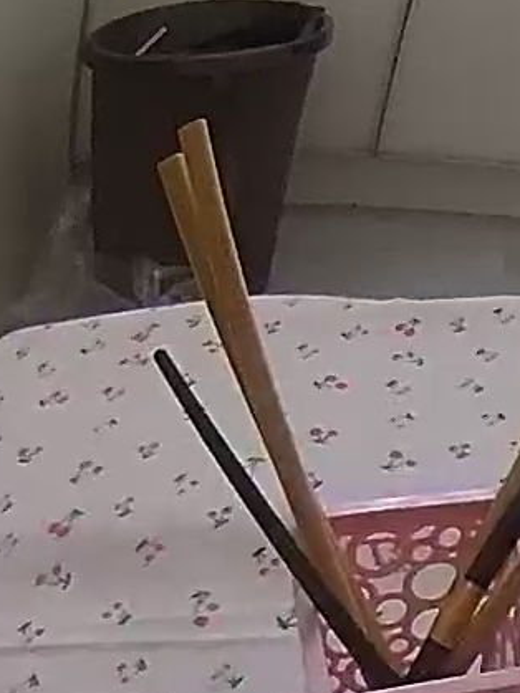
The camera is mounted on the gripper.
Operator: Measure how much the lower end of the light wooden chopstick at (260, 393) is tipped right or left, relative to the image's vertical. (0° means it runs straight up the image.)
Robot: Right by 20°.
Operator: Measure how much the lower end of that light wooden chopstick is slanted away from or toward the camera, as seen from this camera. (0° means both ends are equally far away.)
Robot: Away by 5°.
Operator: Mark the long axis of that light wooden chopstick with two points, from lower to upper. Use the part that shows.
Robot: (372, 652) and (176, 129)
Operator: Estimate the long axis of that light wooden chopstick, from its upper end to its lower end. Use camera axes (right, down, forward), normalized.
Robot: (0.39, 0.92, 0.04)
